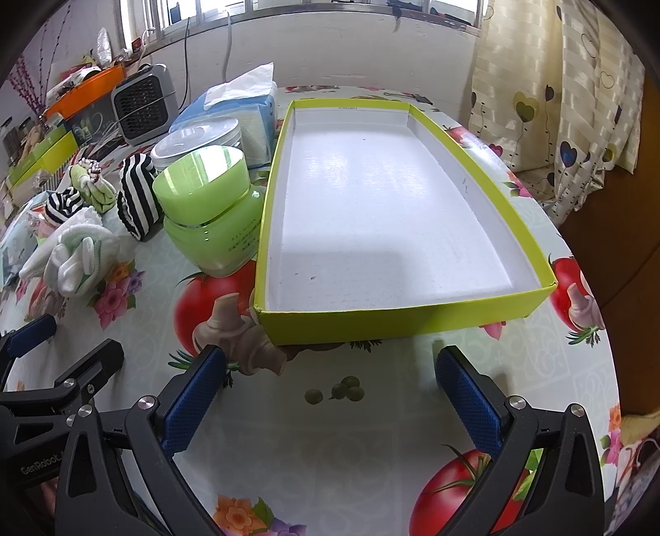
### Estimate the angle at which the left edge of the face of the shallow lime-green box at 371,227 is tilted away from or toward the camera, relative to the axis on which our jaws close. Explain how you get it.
Normal (right, down, forward): x=0.00, y=-0.61, z=-0.79
Line between the fingertips: x=1.00, y=0.00, z=0.01
Result: away by 1°

